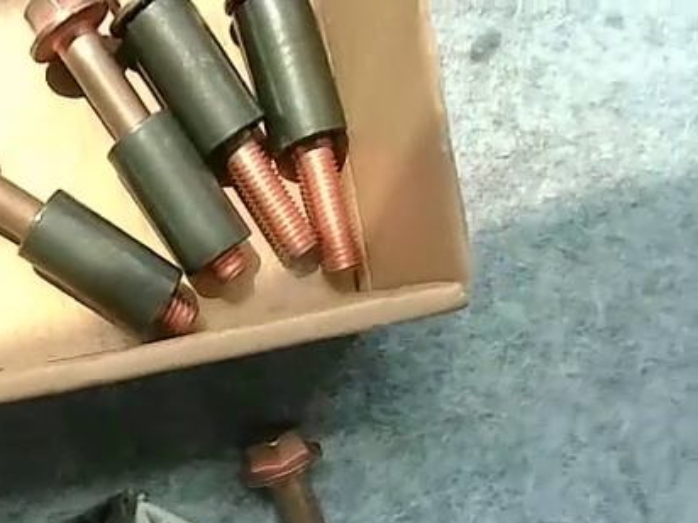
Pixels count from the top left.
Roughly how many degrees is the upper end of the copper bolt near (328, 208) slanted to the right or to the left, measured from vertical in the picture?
Left by 18°
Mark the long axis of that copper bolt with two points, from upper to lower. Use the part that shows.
(307, 142) and (349, 272)
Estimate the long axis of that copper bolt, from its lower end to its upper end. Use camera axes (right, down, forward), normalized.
x=-0.32, y=-0.94, z=0.06
